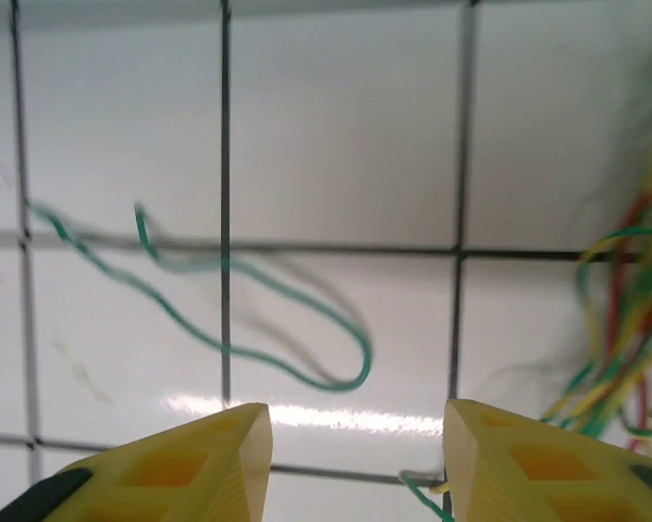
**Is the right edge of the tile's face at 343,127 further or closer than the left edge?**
closer

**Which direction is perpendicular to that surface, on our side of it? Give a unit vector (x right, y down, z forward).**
[-0.19, 0.08, -0.98]

